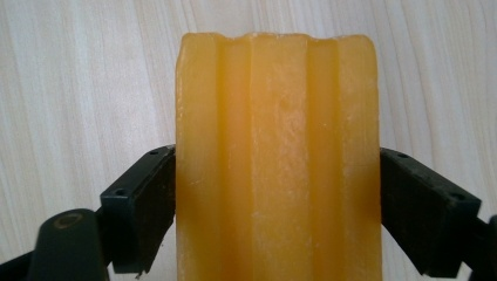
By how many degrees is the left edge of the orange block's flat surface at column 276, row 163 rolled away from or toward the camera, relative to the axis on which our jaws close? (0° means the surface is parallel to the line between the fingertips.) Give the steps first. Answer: Normal (right, down, forward): x=0.01, y=-0.04, z=-1.00
Line between the fingertips: x=1.00, y=0.01, z=0.01
Result: 0°
